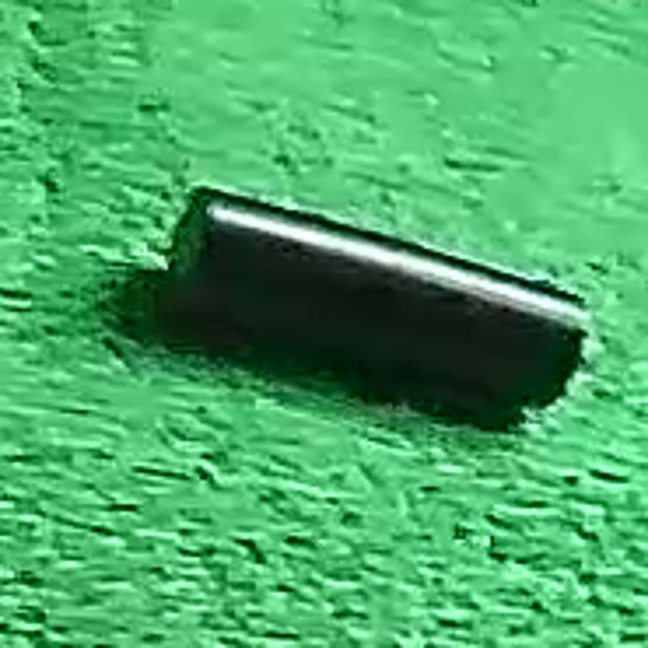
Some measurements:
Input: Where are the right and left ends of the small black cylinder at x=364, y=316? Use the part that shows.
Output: x=579, y=380 and x=148, y=258
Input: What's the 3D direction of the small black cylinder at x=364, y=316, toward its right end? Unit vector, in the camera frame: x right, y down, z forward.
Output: (0.92, 0.27, 0.27)
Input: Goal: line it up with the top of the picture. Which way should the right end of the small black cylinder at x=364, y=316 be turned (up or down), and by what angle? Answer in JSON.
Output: {"turn": "up", "degrees": 16}
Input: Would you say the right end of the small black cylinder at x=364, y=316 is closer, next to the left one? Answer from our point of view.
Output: No
